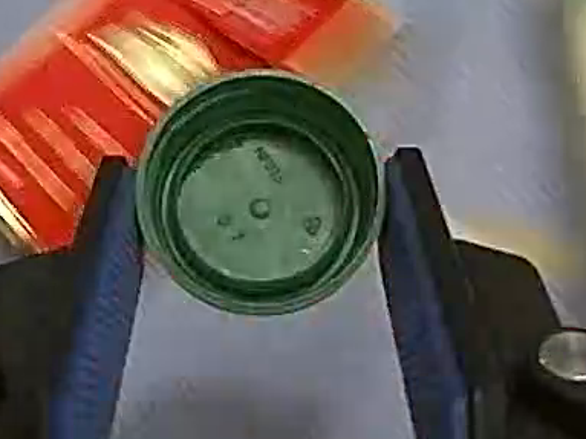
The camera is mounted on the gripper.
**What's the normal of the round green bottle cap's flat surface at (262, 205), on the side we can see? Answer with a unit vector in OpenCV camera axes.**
x=0.05, y=-0.13, z=-0.99

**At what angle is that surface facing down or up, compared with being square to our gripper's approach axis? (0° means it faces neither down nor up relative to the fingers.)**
39 degrees up

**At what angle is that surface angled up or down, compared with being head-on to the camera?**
8 degrees up

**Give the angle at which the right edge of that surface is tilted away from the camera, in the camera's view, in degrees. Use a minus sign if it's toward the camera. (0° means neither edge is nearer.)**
1

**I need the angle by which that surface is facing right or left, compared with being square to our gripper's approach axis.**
1 degree right

